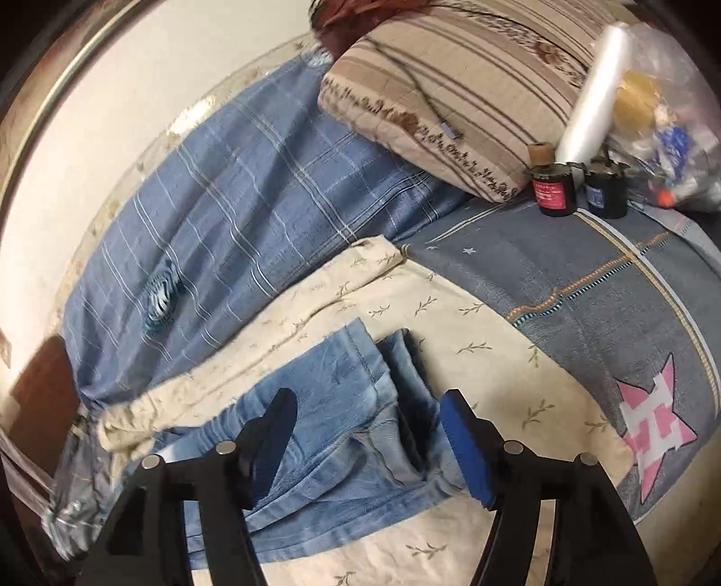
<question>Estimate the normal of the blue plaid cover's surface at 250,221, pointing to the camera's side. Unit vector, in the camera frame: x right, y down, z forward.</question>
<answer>(-0.03, 0.10, -0.99)</answer>
